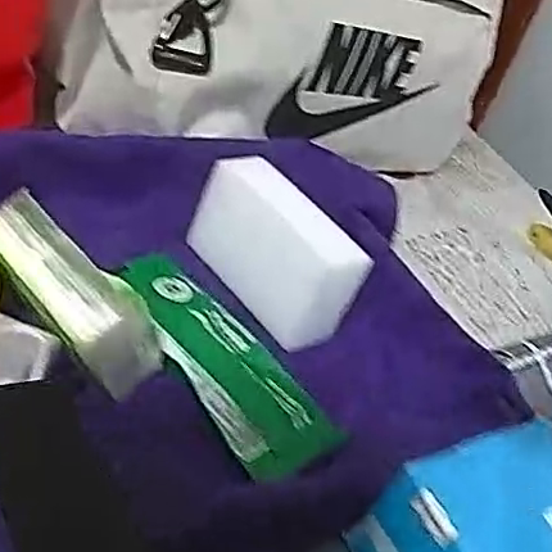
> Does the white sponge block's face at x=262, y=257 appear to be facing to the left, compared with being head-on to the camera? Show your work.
Normal (right, down, forward): [-0.66, 0.14, -0.74]
Result: yes
